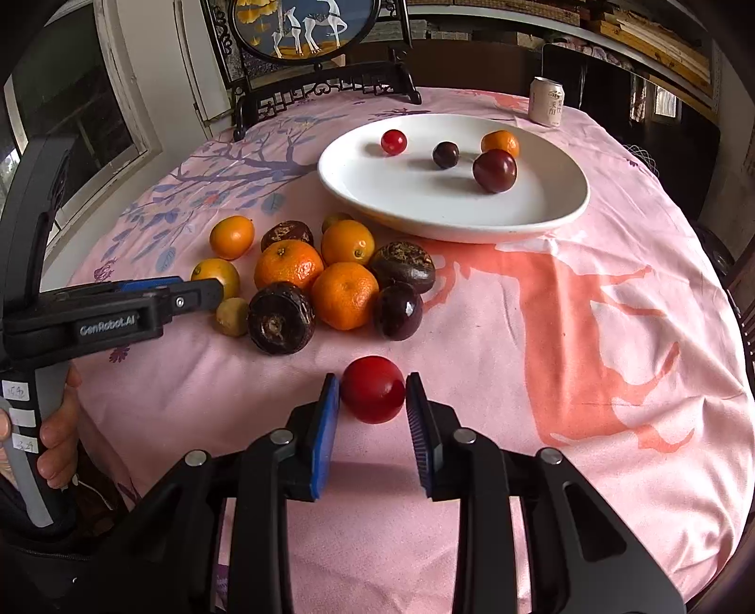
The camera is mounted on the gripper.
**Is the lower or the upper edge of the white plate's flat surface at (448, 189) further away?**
the upper edge

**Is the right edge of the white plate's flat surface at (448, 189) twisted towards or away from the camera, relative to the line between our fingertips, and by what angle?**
towards the camera by 8 degrees

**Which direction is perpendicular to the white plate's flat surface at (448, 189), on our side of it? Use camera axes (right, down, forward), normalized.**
x=-0.12, y=-0.58, z=-0.81

